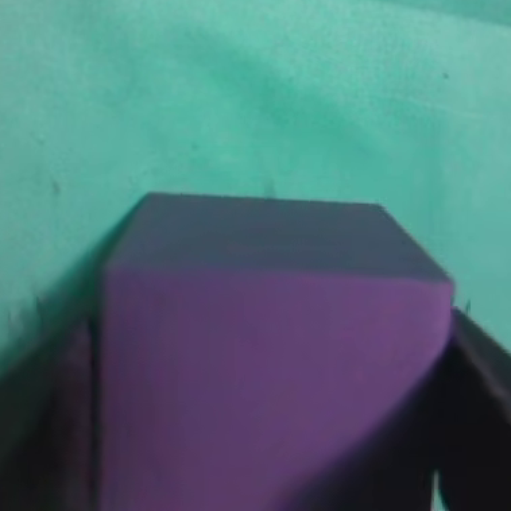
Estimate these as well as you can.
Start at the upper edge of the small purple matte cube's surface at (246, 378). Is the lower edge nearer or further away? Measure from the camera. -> further away
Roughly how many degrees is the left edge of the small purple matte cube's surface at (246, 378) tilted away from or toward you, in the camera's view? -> 1° toward
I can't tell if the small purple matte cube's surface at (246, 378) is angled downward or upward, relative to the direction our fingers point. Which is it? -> up
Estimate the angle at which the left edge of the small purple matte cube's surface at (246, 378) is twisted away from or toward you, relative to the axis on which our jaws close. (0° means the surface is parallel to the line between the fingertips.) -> 1° toward
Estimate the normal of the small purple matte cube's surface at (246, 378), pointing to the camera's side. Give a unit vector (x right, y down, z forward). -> (0.03, 0.26, -0.96)
